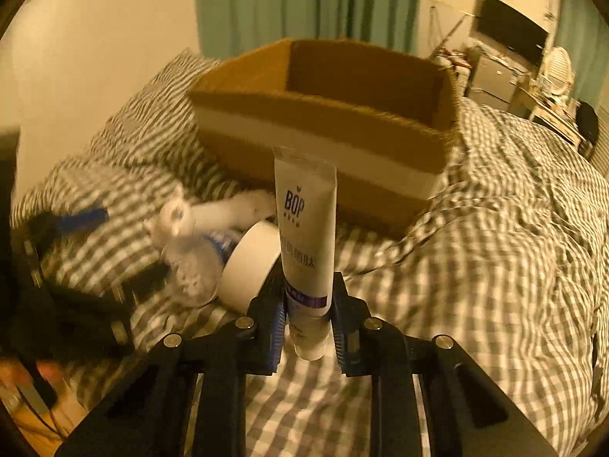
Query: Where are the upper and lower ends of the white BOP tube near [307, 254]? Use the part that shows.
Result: [303, 147] and [311, 361]
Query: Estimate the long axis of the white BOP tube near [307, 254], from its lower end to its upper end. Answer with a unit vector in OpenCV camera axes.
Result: x=-0.04, y=-0.88, z=-0.47
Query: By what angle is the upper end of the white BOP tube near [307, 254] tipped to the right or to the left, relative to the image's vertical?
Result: 2 degrees to the left
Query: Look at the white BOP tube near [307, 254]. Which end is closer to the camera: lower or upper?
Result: The upper end
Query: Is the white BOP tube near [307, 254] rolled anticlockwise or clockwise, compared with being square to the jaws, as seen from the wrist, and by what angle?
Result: 2 degrees anticlockwise
